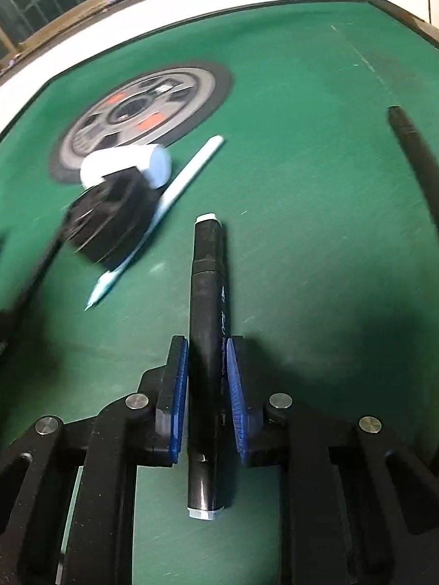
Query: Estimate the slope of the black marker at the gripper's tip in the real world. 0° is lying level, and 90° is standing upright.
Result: 2°
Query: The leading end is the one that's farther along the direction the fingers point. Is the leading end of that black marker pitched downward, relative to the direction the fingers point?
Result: no
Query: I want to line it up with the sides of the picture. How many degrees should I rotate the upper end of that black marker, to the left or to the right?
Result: turn it 1° left
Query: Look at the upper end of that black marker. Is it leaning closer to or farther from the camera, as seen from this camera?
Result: farther
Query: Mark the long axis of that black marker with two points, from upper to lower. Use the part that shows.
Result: [210, 213] and [202, 519]
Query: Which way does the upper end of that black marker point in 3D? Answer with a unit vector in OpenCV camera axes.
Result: x=0.00, y=-0.89, z=0.45
